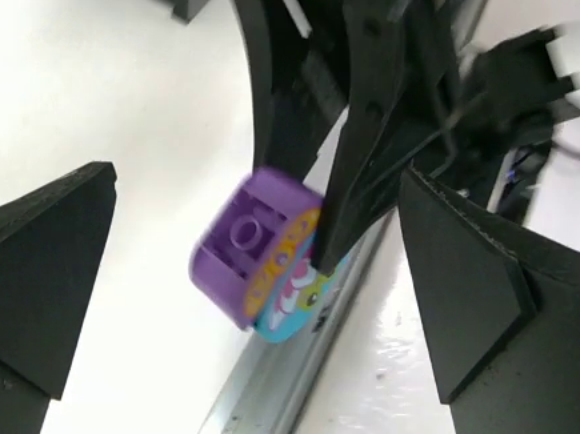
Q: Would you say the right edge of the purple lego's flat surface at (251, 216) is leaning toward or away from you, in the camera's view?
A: Toward.
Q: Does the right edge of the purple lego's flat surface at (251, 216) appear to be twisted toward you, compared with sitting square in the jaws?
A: Yep.
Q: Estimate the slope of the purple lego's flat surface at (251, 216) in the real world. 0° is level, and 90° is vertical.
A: 33 deg.
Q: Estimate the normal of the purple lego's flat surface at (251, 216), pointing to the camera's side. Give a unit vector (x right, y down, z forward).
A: (-0.34, -0.37, -0.87)
